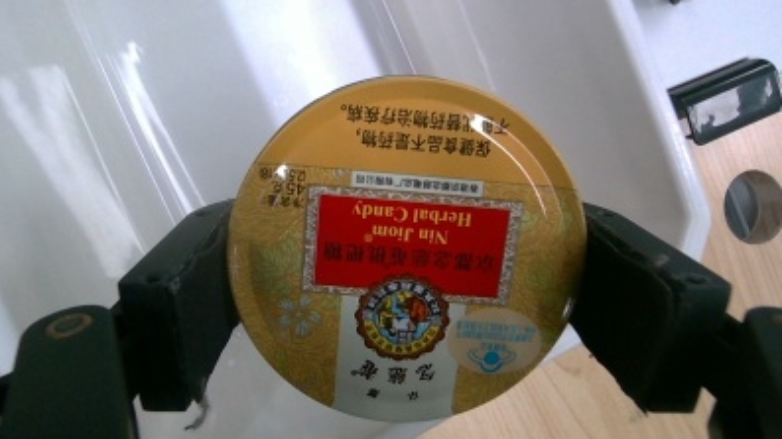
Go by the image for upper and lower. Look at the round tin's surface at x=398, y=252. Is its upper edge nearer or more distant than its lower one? Nearer.
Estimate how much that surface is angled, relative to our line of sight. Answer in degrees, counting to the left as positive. -5
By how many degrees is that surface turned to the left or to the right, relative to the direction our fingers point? 0 deg.
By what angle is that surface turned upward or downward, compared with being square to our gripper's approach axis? Up by 8 deg.
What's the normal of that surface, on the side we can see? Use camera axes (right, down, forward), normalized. [0.06, 0.21, -0.98]
